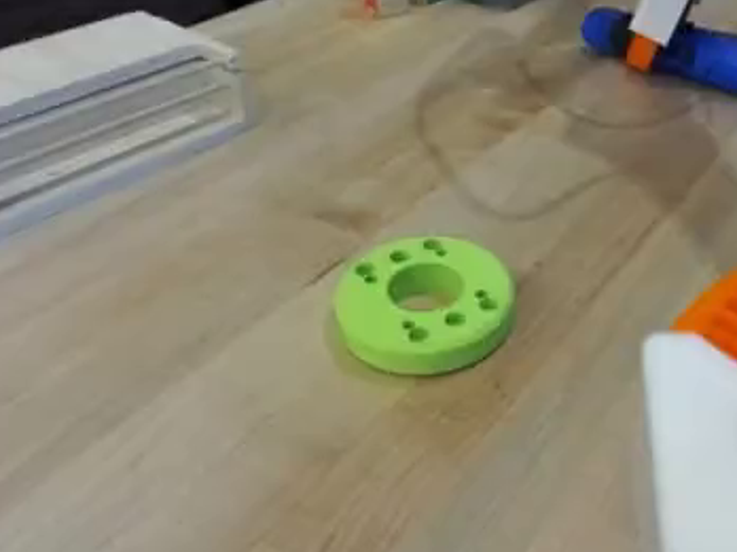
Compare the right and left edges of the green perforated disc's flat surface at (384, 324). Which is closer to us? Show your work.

Normal (right, down, forward): (-0.11, -0.76, -0.65)
Result: Right

